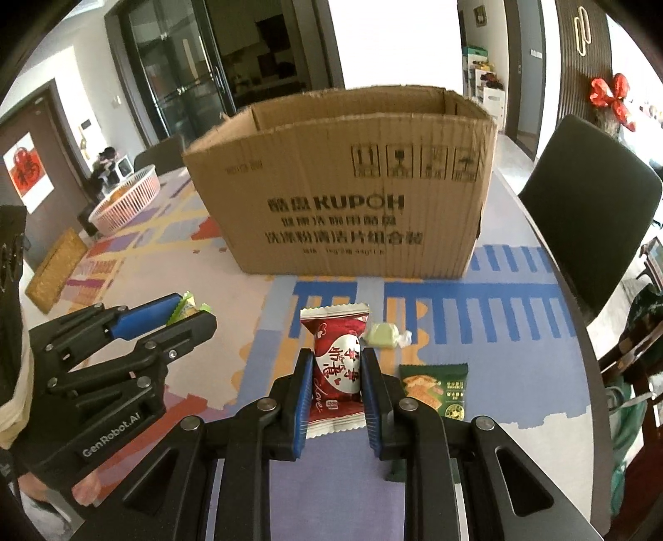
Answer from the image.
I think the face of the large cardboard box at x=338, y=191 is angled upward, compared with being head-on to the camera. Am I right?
no
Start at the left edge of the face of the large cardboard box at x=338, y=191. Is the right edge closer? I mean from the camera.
yes
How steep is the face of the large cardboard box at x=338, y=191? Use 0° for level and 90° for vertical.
89 deg
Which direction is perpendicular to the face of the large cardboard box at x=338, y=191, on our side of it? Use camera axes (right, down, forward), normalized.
(-0.18, 0.77, -0.62)
